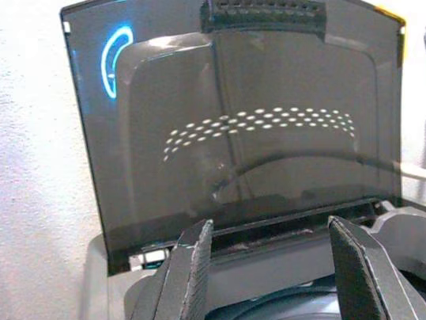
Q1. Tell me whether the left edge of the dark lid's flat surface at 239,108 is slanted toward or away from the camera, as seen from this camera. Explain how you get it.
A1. Normal (right, down, forward): x=0.31, y=0.17, z=-0.94
Result: Toward

